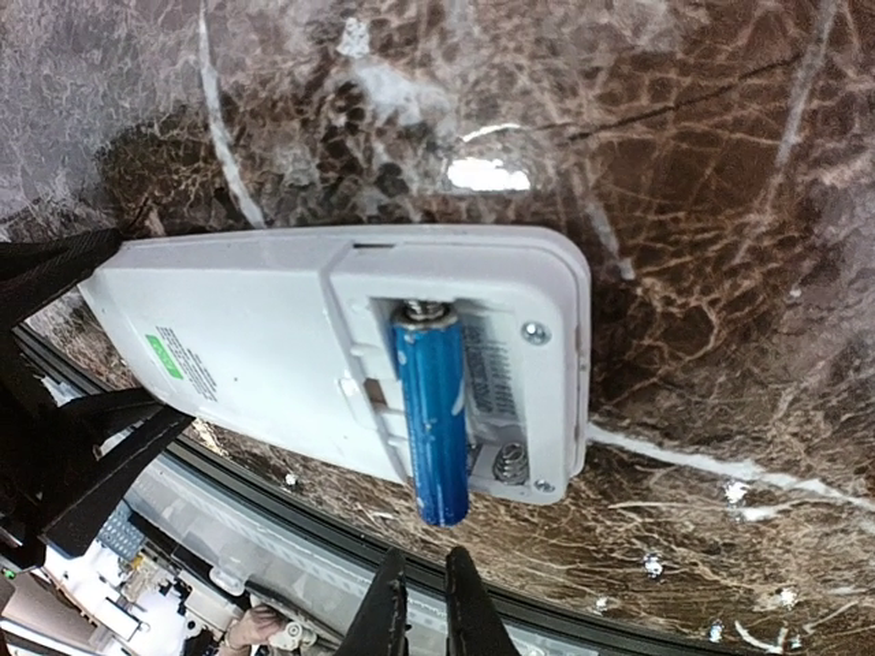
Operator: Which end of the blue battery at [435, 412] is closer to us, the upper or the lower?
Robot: upper
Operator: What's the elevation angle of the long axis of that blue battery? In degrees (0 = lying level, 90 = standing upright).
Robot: 13°
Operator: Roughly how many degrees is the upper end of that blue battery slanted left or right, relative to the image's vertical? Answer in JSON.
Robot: {"direction": "left", "degrees": 6}
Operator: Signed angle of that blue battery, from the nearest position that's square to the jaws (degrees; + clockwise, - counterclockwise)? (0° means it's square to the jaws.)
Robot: -5
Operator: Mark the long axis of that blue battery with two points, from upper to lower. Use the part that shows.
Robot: [423, 299] and [447, 525]
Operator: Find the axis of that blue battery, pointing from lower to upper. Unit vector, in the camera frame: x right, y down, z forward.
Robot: (-0.08, -0.90, -0.43)
